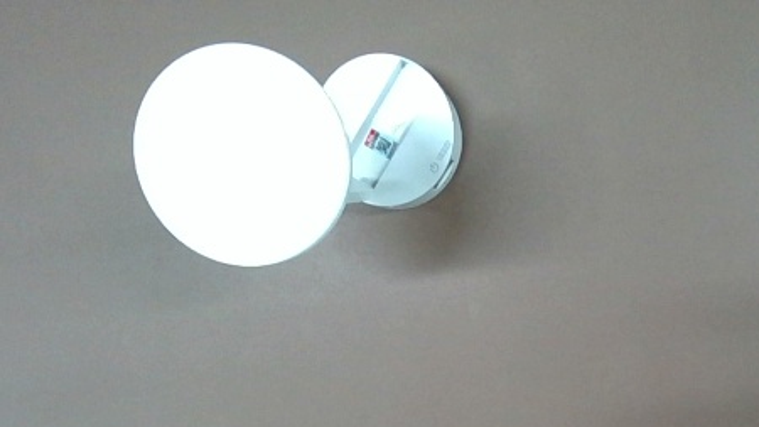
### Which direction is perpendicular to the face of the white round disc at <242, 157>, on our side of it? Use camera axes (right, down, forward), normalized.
[-0.14, 0.00, -0.99]

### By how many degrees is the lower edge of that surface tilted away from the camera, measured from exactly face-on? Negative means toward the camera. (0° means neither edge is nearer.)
-4

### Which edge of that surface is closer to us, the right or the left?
Right.

